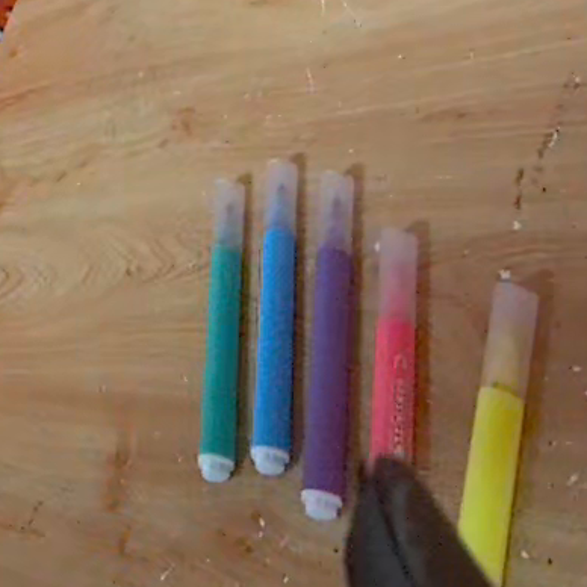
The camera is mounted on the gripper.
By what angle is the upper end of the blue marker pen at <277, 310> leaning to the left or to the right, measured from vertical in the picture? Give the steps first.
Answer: Ends: upper <281, 159>; lower <271, 475>
Result: 2° right
